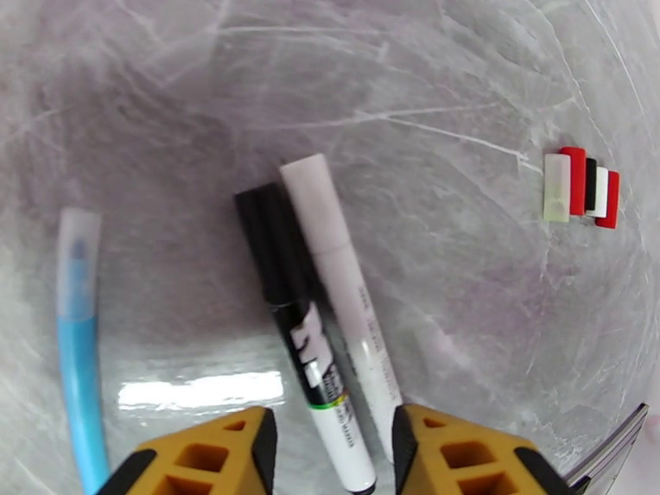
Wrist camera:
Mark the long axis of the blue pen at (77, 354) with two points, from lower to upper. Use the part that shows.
(101, 494) and (84, 209)
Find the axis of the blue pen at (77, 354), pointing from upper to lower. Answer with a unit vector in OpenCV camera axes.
(-0.18, 0.98, 0.05)
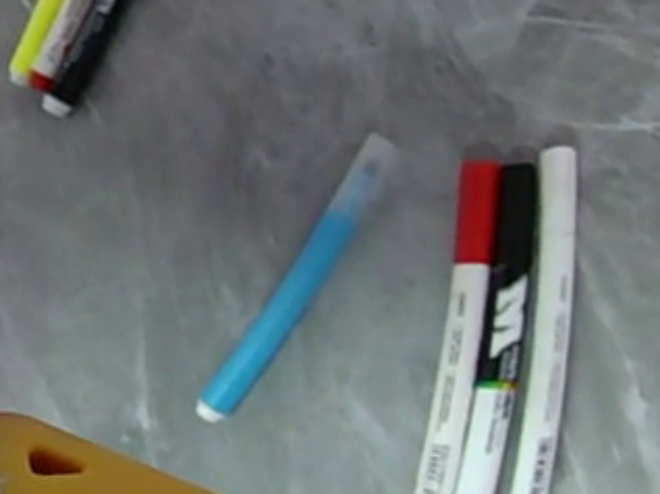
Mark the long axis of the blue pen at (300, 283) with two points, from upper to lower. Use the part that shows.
(385, 139) and (205, 421)
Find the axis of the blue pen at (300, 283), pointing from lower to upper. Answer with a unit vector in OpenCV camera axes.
(0.52, -0.85, -0.05)
